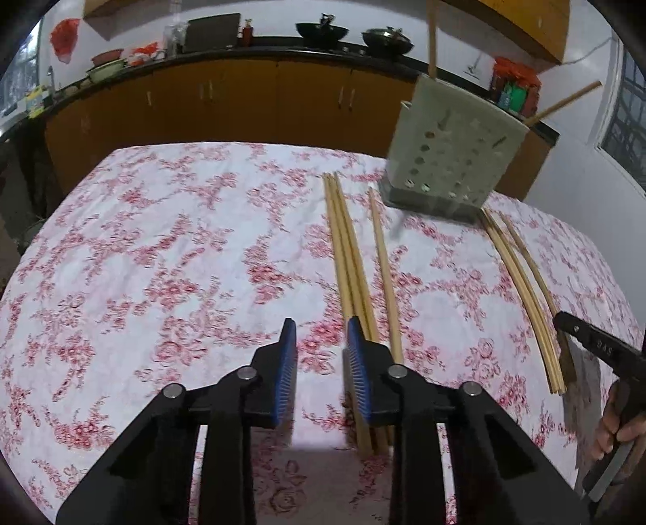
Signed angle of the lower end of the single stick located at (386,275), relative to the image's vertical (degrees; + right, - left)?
9
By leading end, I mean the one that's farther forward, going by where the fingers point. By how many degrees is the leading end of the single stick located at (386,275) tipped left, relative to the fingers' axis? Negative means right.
-2
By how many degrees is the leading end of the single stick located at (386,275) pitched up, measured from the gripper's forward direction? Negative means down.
33
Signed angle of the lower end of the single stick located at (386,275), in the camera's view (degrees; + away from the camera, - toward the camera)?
-43
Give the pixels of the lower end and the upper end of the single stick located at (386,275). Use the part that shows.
(398,363) and (369,187)
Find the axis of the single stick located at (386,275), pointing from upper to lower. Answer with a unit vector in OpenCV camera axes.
(-0.03, 0.75, -0.66)
